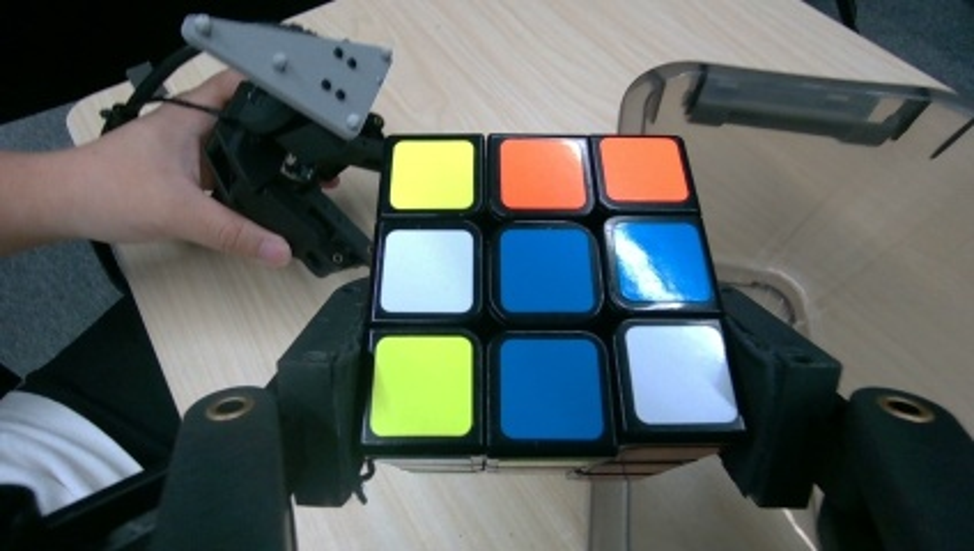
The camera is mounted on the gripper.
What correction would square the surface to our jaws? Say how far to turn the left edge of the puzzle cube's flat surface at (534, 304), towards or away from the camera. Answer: 0°
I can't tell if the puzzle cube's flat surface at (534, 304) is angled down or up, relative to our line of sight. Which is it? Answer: Up
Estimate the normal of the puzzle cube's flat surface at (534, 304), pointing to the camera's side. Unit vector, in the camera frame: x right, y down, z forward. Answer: [0.02, -0.42, -0.91]
